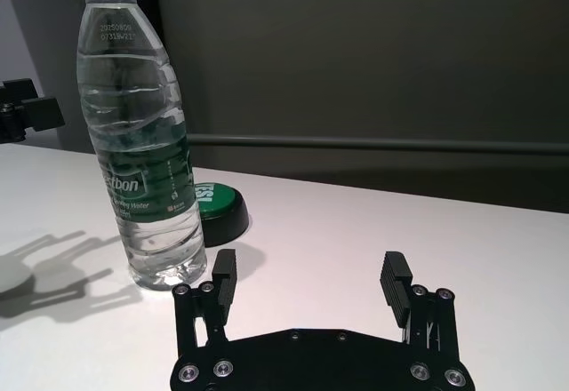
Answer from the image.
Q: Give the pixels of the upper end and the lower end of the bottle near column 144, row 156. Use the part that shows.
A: column 111, row 0 and column 172, row 288
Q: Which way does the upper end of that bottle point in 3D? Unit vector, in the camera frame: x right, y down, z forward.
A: [-0.01, -0.90, -0.43]
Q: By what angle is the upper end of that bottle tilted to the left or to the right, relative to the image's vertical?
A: to the left by 12 deg
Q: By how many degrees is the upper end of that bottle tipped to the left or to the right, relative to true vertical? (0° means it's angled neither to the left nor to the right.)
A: to the right by 1 deg
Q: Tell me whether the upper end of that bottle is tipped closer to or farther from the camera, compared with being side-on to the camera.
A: closer to the camera
